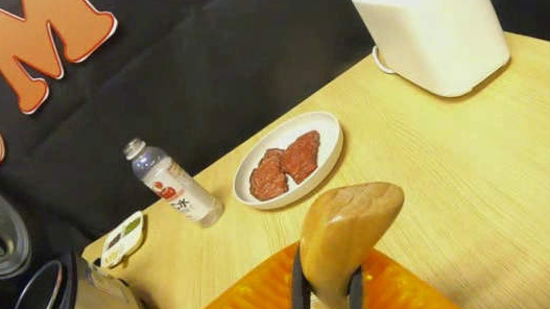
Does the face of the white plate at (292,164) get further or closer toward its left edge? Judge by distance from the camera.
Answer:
Further
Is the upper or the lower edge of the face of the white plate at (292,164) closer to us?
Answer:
The lower edge
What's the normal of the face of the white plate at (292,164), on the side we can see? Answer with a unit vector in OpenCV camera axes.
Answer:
x=-0.59, y=-0.63, z=-0.50
